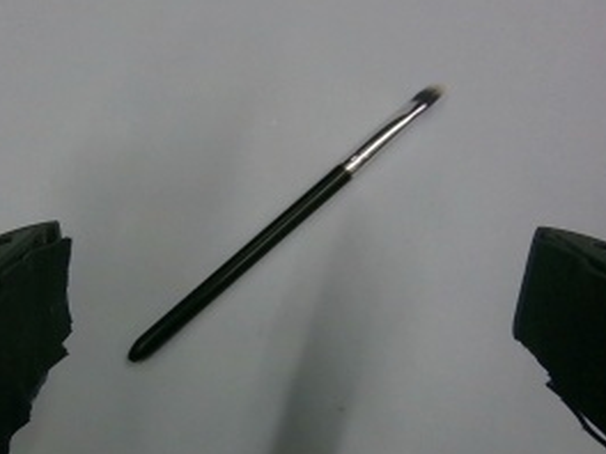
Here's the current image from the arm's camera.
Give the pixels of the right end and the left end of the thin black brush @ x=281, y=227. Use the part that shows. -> x=438, y=88 and x=130, y=359
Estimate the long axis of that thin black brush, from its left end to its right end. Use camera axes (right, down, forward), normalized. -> (0.72, -0.65, 0.25)
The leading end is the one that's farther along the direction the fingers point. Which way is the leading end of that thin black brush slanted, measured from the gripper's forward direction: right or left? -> Right.
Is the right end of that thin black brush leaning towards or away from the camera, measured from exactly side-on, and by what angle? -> 15° away from the camera.
